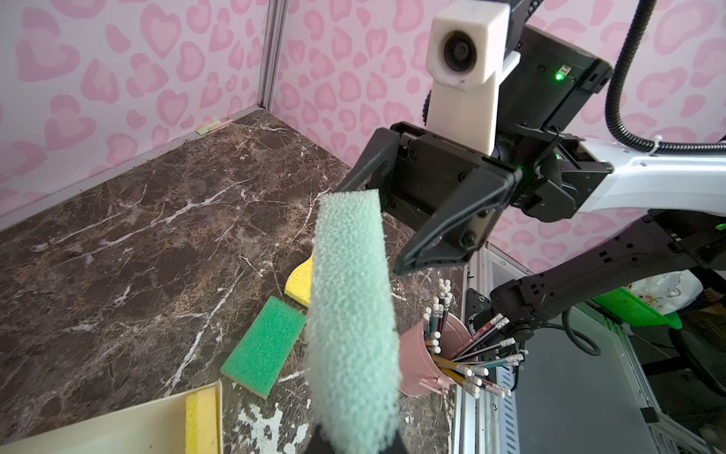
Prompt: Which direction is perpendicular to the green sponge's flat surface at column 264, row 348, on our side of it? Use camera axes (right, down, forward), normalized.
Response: (0.40, -0.62, -0.68)

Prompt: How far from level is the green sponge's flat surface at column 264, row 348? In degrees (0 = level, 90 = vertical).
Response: 0 degrees.

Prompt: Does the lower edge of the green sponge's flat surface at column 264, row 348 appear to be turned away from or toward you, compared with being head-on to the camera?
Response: Toward.

